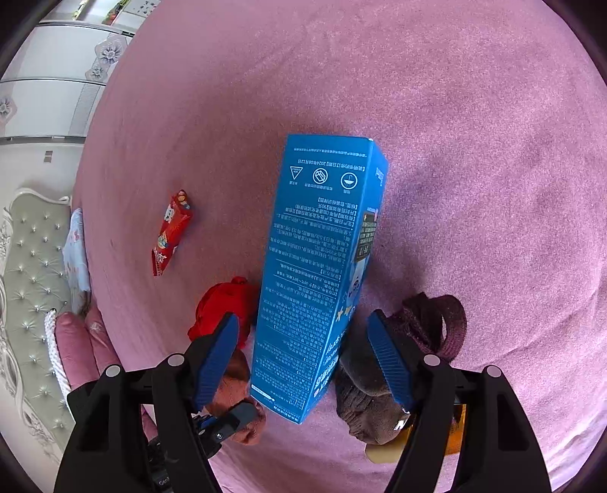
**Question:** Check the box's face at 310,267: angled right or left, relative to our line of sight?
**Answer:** left

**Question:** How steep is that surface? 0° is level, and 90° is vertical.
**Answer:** 2°

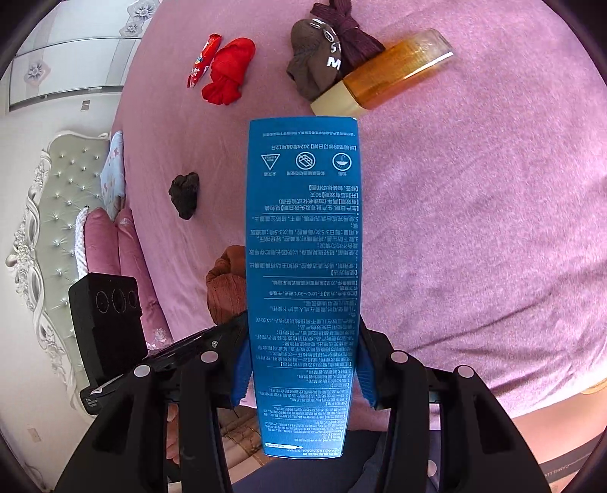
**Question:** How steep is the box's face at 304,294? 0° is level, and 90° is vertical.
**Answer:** 38°

